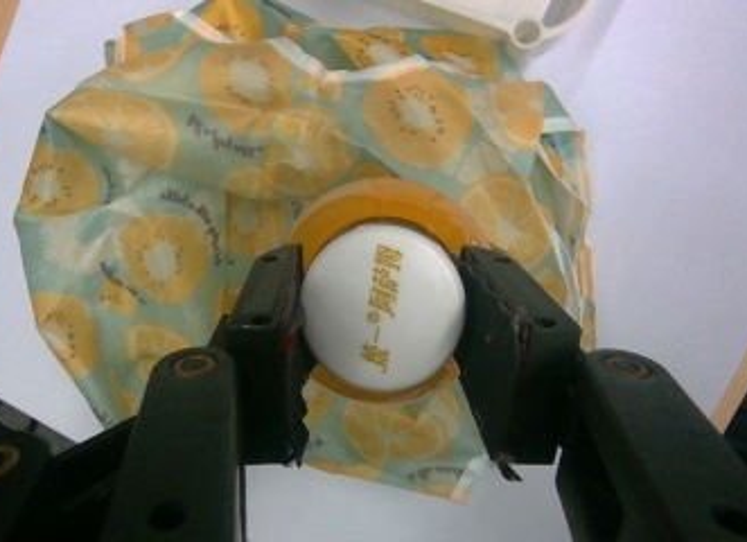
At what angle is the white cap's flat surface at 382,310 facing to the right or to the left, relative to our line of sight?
left by 2 degrees

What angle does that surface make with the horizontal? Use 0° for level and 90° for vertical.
4 degrees

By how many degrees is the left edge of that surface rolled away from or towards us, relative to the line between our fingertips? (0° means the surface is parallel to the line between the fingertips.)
away by 7 degrees

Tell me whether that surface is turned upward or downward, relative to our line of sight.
down

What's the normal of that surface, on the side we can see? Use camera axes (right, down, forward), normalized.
(-0.05, 0.10, -0.99)

